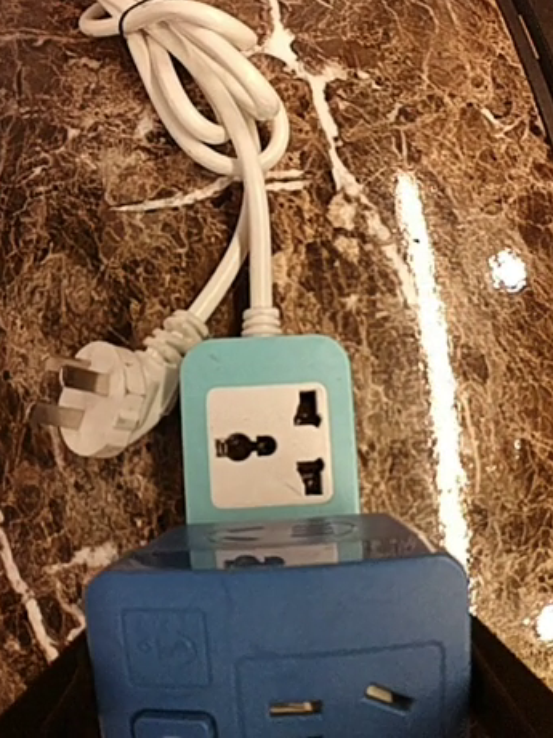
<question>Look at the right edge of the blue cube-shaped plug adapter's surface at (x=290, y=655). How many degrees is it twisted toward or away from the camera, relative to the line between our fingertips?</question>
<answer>1 degree toward the camera</answer>
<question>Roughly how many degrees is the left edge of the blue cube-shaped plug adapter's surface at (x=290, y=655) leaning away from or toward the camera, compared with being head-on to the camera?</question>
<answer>0 degrees</answer>
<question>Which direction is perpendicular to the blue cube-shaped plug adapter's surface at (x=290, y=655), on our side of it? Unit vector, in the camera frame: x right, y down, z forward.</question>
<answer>x=-0.03, y=-0.12, z=-0.99</answer>
